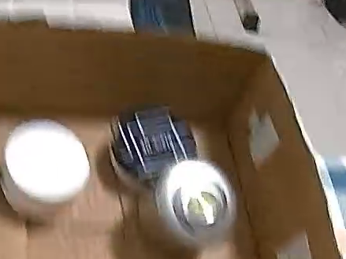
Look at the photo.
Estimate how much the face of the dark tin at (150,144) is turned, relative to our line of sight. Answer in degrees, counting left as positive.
-17
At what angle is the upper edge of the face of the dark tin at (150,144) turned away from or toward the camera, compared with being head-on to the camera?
30 degrees away from the camera
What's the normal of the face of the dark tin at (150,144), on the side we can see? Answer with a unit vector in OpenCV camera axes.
[0.30, -0.51, -0.81]
